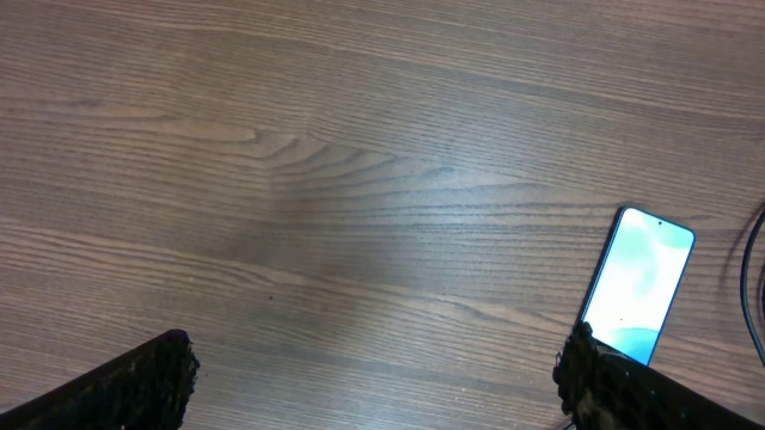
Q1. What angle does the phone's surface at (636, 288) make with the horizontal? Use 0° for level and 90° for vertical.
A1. 1°

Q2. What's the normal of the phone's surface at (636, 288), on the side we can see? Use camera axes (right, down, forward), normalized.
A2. [0.02, -0.01, -1.00]

